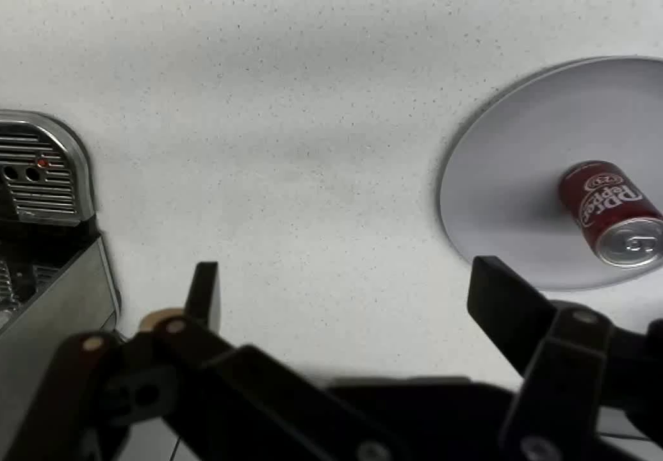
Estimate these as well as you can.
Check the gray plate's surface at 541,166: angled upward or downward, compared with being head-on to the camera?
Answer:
Downward.
